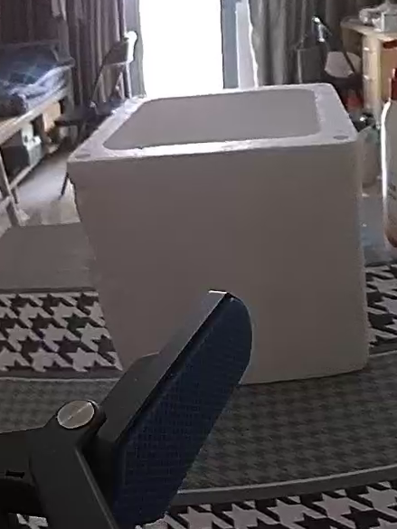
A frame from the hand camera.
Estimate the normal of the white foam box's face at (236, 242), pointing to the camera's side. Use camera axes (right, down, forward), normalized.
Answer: [-0.11, 0.48, -0.87]
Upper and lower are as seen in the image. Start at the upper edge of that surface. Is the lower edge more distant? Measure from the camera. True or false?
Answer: True
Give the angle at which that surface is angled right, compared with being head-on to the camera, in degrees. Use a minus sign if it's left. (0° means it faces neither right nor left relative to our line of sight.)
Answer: -3
